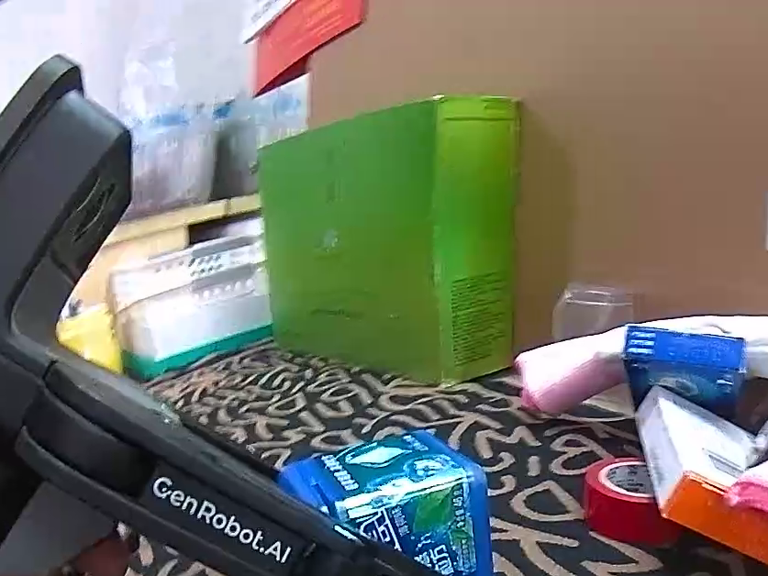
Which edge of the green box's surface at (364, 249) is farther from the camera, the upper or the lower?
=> The lower edge.
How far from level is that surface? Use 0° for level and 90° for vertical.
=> 87°.
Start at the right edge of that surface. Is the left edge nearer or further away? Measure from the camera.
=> Further away.
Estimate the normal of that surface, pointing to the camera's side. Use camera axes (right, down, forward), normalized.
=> (-0.81, 0.19, -0.56)
